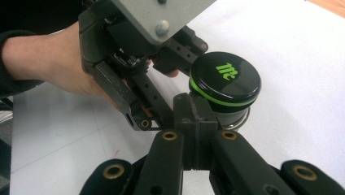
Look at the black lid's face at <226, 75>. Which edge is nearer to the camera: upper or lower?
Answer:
Lower.
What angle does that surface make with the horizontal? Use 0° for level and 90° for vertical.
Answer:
7 degrees.
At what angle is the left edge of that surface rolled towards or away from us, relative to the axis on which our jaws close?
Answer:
Away by 3 degrees.
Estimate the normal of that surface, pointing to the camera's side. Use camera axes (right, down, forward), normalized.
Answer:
[-0.05, -0.61, -0.79]
